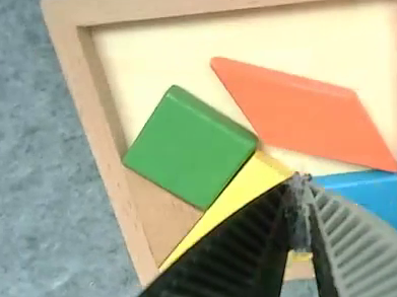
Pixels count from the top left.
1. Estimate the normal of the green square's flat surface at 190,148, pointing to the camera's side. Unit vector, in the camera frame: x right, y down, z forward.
[-0.27, 0.47, -0.84]
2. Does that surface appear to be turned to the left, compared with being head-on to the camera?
Yes.
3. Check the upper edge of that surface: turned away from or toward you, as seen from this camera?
Toward me.
